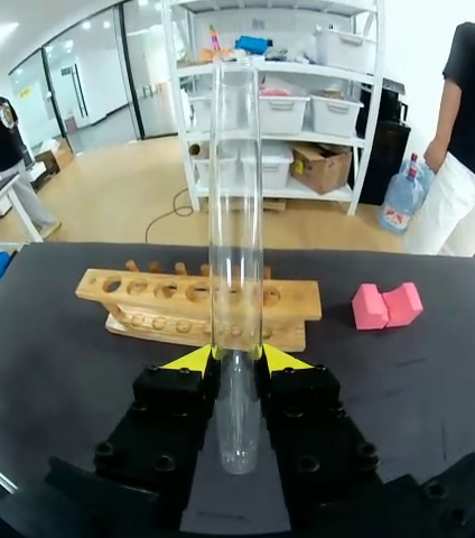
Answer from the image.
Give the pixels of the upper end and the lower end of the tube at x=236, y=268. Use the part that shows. x=235, y=63 and x=241, y=473
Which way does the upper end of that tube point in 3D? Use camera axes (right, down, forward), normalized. x=-0.01, y=-1.00, z=-0.03
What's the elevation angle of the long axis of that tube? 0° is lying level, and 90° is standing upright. 41 degrees
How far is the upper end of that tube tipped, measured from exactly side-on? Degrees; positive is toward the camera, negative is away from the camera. 4
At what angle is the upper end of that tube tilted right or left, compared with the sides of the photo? left by 1 degree
